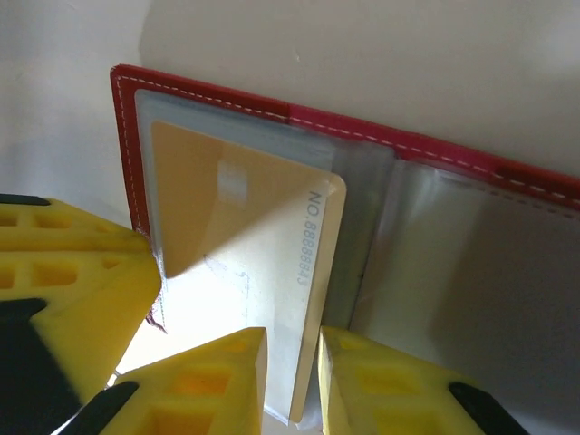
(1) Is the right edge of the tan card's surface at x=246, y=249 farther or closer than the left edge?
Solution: Closer
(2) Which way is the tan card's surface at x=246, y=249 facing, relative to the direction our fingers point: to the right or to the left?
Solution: To the left
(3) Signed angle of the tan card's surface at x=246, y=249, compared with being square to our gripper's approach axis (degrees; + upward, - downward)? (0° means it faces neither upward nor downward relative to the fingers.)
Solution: -1
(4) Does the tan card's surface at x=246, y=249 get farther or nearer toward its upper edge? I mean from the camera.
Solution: Nearer
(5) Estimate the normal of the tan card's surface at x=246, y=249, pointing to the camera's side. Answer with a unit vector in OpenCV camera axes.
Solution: x=-0.52, y=0.39, z=-0.76
